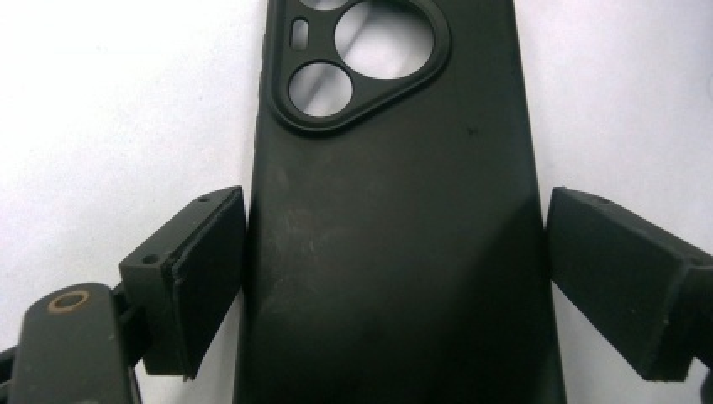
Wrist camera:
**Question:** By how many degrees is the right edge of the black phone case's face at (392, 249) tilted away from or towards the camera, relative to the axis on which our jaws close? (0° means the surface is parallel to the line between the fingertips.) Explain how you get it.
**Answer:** Normal (right, down, forward): (0.01, -0.24, -0.97)
Line between the fingertips: (1.00, 0.00, 0.00)
Result: 1° away.

